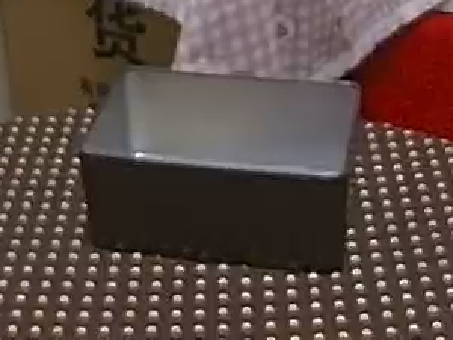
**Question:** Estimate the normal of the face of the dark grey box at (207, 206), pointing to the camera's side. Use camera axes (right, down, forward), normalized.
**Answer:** (-0.19, 0.58, -0.80)

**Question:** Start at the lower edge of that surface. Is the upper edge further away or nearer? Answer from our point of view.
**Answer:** Nearer.

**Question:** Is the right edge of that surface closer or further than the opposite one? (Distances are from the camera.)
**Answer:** Closer.

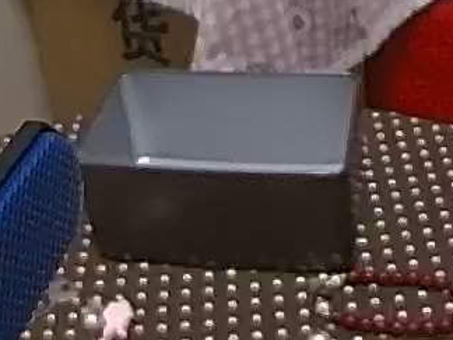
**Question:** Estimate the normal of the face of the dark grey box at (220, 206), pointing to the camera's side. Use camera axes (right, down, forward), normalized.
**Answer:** (-0.19, 0.60, -0.78)

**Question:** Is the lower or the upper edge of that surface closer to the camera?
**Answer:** Upper.

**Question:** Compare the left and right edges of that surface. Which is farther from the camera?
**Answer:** Left.

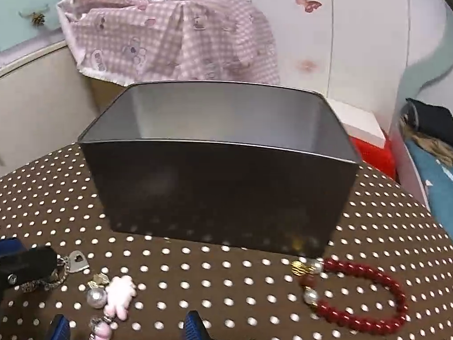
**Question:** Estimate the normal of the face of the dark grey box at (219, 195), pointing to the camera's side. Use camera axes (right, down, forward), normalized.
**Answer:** (-0.07, 0.57, -0.82)

